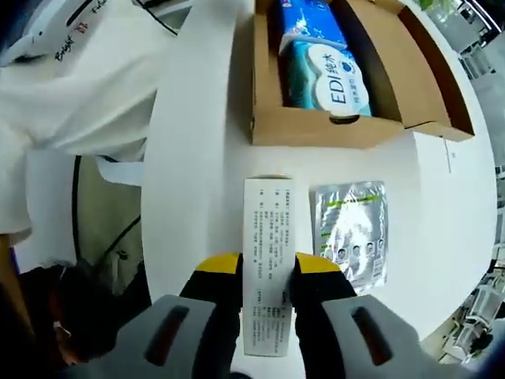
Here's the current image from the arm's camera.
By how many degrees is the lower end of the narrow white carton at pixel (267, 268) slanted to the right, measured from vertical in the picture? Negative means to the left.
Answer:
-1
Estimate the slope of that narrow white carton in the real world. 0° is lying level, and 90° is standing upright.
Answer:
4°
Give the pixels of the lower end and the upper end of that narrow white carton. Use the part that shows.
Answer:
(264, 356) and (269, 178)
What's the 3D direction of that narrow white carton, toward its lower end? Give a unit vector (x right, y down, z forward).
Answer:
(-0.03, 0.99, -0.15)
